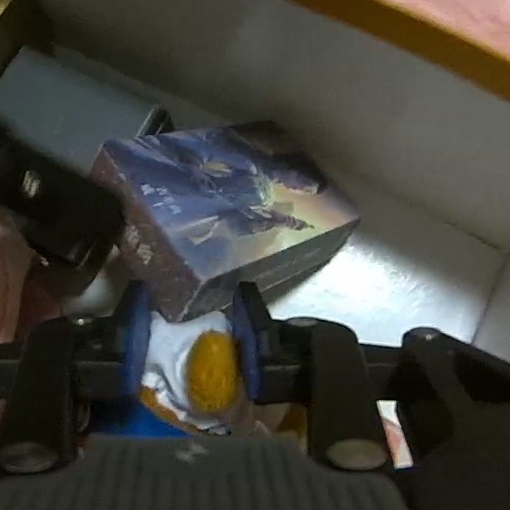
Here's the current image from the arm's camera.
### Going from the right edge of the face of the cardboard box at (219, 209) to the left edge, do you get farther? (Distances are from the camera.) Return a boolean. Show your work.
Normal (right, down, forward): [0.48, -0.69, -0.54]
Result: False

